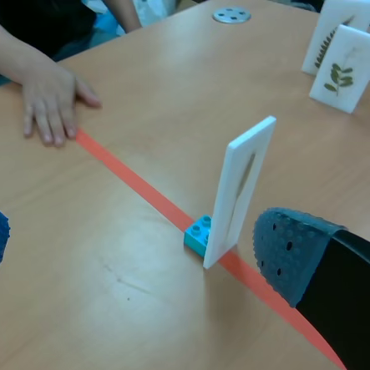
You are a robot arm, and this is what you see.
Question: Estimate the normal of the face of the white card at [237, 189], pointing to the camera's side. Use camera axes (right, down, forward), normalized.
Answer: [0.75, 0.49, -0.44]

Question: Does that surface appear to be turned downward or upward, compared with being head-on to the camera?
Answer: down

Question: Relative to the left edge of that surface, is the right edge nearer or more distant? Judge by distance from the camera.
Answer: more distant

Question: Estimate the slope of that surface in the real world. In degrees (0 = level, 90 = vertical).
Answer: 87°

